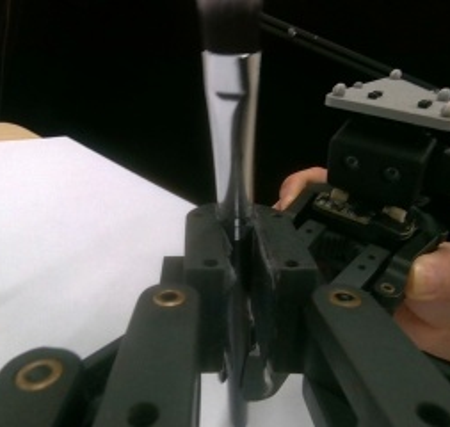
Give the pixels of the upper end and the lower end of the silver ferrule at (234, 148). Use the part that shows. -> (232, 50) and (236, 239)
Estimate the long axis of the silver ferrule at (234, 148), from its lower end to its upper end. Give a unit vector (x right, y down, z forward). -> [-0.03, -0.74, -0.68]
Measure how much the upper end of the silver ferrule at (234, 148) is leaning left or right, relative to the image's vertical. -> Left by 1°.
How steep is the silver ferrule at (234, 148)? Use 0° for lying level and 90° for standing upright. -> 56°.
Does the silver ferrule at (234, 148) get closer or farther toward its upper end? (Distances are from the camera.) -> Closer.
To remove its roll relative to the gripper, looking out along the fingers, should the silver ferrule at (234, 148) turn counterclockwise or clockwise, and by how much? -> Turn it clockwise by 5°.
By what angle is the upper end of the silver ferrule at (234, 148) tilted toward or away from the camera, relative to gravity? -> Toward by 27°.
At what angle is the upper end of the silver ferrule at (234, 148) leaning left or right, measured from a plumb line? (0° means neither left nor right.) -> Left by 24°.
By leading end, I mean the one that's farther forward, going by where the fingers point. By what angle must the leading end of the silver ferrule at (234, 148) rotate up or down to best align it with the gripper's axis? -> Turn it up by 65°.
